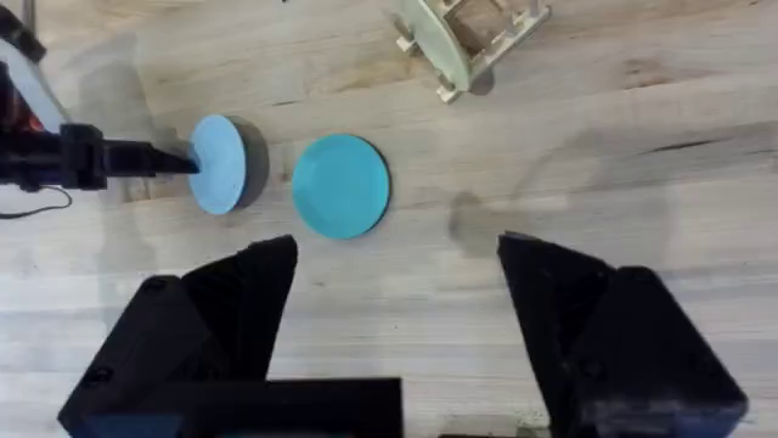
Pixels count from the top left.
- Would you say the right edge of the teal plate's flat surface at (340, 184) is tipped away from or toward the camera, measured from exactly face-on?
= toward
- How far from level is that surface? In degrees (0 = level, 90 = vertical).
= 1 degree
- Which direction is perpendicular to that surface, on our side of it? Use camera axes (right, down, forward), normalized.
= x=-0.31, y=0.06, z=-0.95
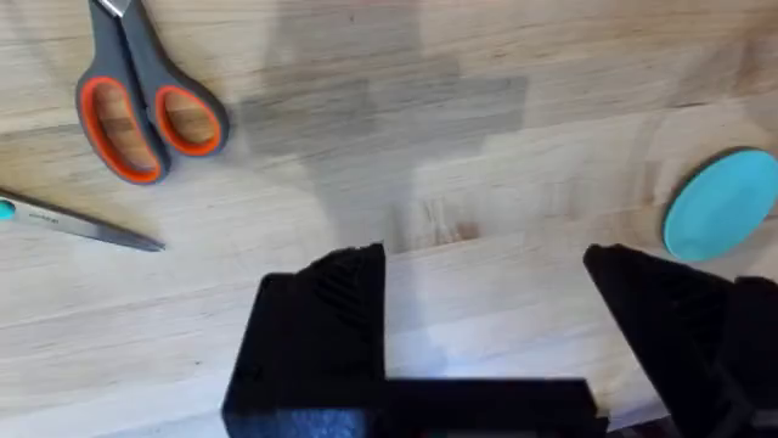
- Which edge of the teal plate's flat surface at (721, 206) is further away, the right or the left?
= right
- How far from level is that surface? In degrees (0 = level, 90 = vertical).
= 1 degree
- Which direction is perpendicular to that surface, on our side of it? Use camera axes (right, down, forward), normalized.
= x=0.21, y=0.50, z=-0.84
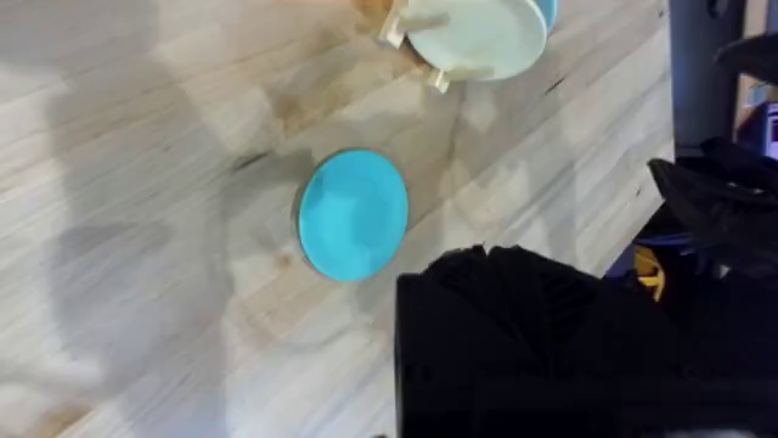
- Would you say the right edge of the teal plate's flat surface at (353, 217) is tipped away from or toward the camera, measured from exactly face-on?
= away
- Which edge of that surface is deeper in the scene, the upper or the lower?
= lower
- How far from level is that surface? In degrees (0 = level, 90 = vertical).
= 1 degree
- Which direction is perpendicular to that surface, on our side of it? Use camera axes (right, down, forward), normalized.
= x=0.63, y=0.17, z=-0.76
